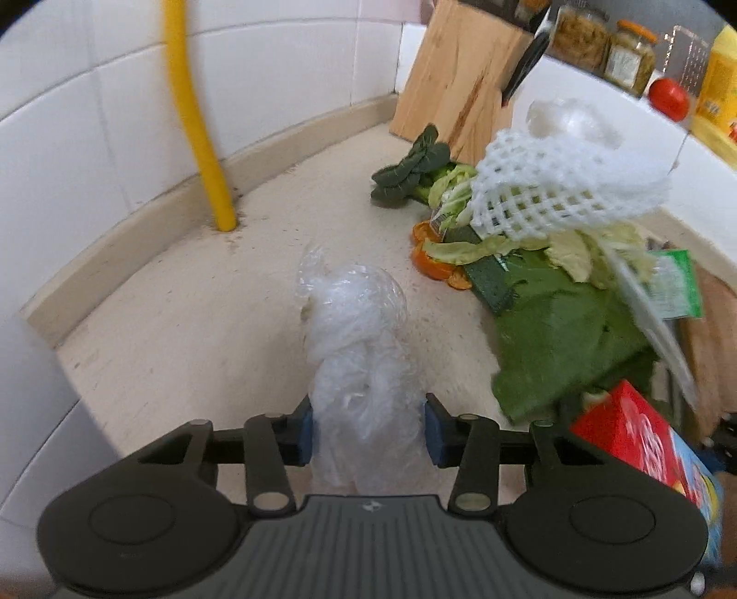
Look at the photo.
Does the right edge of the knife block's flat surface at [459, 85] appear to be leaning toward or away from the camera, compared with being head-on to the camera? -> Toward.
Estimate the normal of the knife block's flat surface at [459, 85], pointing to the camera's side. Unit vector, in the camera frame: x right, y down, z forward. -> [-0.64, 0.54, -0.55]
